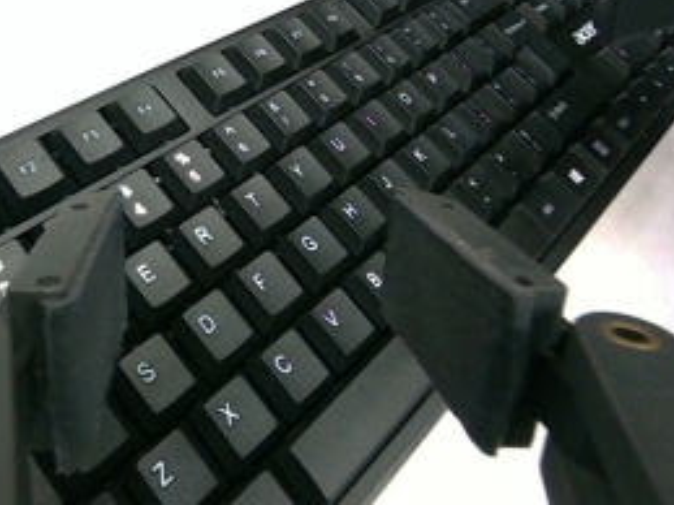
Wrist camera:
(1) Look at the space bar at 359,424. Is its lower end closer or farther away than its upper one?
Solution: Closer.
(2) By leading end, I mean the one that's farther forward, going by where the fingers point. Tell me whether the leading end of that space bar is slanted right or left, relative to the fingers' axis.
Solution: Right.
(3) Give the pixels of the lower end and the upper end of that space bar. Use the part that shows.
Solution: 295,489 and 421,360
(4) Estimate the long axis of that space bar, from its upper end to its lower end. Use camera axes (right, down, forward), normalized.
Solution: x=-0.63, y=0.48, z=-0.61
